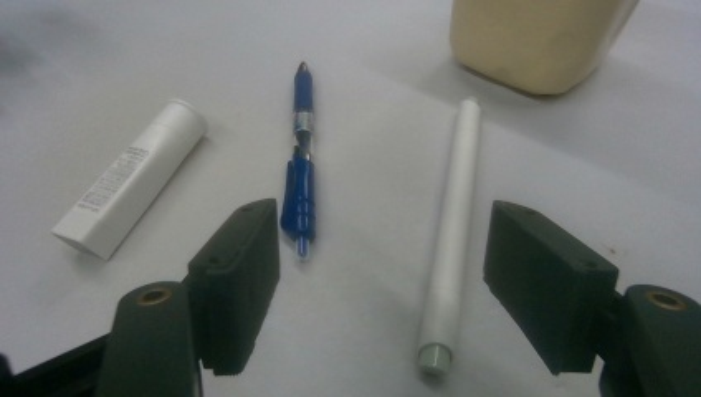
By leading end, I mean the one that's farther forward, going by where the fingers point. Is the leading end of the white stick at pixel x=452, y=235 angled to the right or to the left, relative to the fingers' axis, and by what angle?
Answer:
20° right
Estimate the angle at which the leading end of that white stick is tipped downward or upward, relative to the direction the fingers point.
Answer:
34° up
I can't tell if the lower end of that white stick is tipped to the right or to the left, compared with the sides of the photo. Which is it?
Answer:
left
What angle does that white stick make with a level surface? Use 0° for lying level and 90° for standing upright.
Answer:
2°
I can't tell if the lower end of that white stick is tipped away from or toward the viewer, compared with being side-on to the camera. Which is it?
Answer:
toward
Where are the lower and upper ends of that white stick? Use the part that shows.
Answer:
x=431, y=376 and x=472, y=99
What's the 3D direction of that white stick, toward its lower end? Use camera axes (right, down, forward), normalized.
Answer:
(-0.29, 0.75, -0.59)
